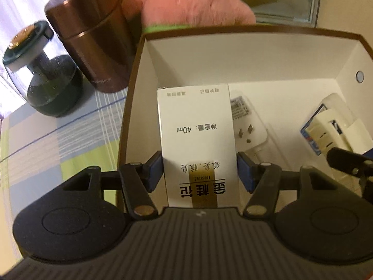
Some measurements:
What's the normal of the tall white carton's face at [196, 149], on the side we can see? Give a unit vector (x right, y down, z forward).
[-0.02, -0.03, -1.00]

